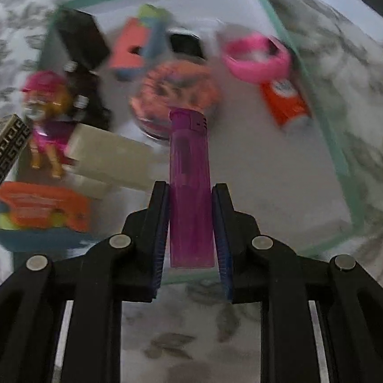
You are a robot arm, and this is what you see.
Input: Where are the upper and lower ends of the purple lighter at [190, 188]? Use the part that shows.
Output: [188, 108] and [193, 268]
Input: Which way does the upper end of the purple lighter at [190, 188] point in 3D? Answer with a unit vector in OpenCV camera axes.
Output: (-0.03, -0.95, 0.31)
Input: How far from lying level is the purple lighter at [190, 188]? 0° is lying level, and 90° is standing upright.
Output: 2 degrees
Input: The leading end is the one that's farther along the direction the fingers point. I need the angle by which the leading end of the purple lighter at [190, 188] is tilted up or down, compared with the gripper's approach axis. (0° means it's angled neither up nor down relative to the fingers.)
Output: 42 degrees up
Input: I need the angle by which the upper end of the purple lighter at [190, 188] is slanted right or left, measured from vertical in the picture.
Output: 2 degrees left
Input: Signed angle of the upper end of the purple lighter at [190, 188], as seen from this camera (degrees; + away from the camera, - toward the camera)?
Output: 20
